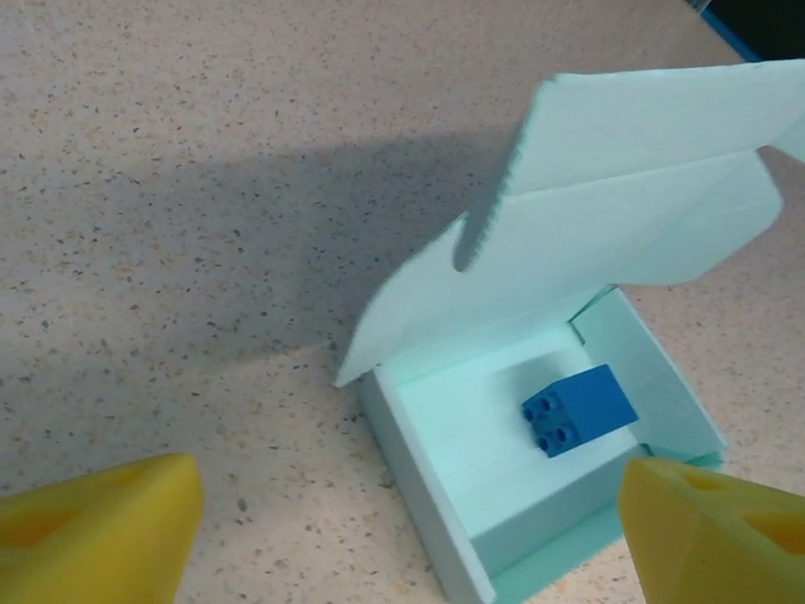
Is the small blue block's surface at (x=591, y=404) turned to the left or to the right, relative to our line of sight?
right
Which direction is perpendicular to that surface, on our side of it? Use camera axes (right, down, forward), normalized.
[0.30, -0.45, -0.84]
